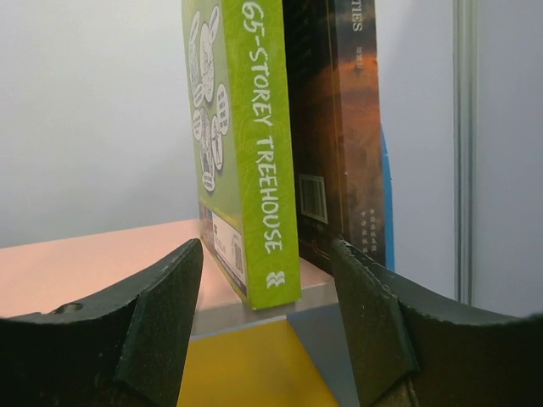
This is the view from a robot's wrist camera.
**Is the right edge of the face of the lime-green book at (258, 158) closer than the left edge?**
No.

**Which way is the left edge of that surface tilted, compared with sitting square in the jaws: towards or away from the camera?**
Towards.

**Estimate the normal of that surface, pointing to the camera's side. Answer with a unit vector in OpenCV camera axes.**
(0.23, 0.10, -0.97)

